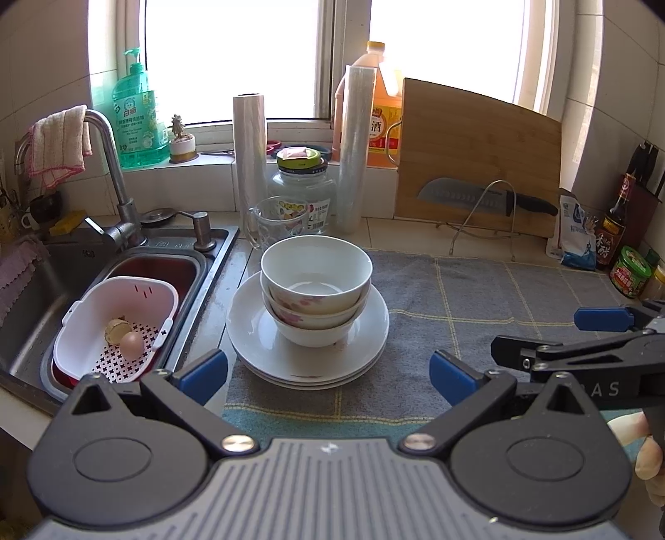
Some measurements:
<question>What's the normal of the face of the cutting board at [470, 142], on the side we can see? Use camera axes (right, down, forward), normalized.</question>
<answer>[0.01, 0.26, -0.97]</answer>
